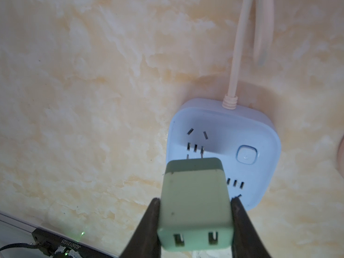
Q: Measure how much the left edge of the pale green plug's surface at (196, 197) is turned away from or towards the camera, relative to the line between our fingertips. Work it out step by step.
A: Normal (right, down, forward): x=-0.16, y=-0.82, z=-0.55
Line between the fingertips: x=0.99, y=0.00, z=-0.13
Result: 5 degrees away
